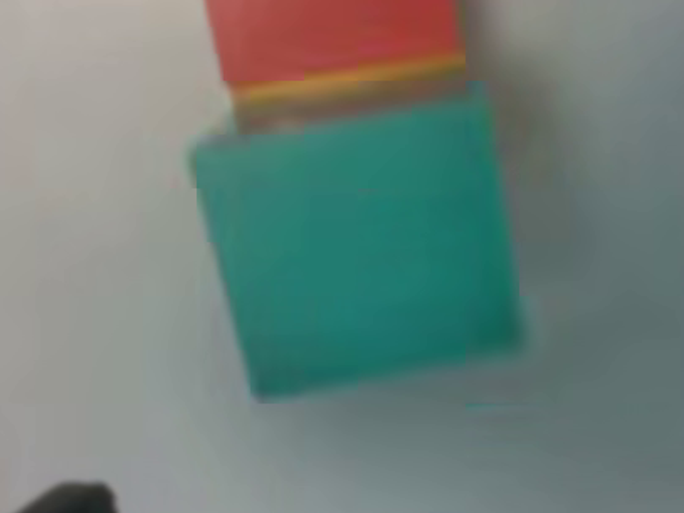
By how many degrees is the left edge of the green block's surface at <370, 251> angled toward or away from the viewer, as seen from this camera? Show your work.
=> Normal (right, down, forward): [-0.03, 0.24, -0.97]
Result: 0°
